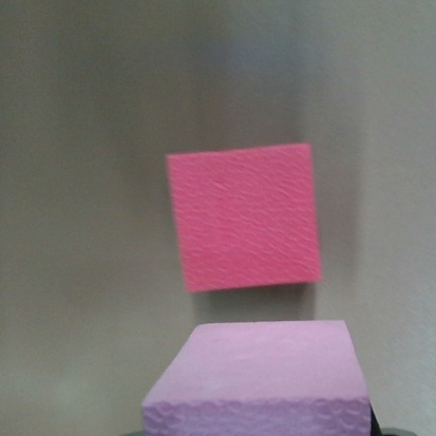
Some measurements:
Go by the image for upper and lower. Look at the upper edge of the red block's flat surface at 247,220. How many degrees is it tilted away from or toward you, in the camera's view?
3 degrees toward me
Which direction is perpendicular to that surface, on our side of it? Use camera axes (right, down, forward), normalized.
[-0.19, 0.04, -0.98]
